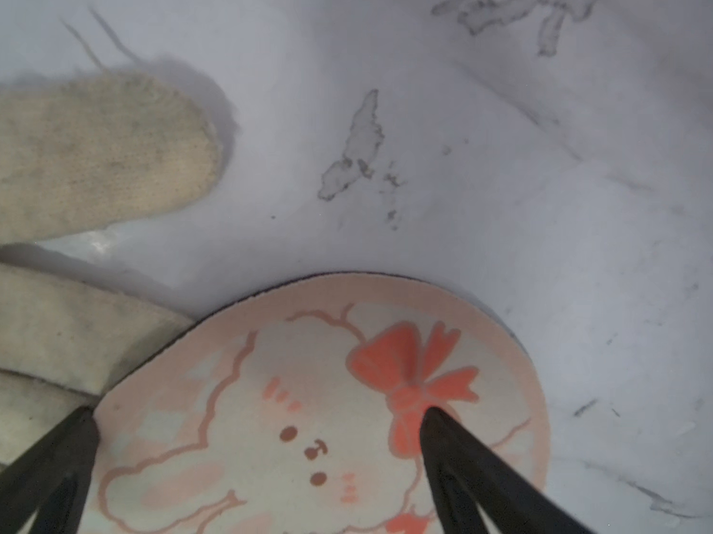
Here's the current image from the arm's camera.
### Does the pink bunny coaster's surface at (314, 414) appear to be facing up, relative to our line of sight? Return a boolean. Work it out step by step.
Normal (right, down, forward): [0.37, 0.35, -0.86]
Result: false

